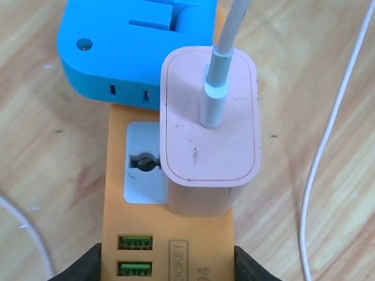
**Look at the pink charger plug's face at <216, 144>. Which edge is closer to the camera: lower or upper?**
lower

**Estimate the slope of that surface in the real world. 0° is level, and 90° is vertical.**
17°

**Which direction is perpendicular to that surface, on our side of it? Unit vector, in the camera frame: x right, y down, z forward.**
(0.05, -0.38, -0.92)

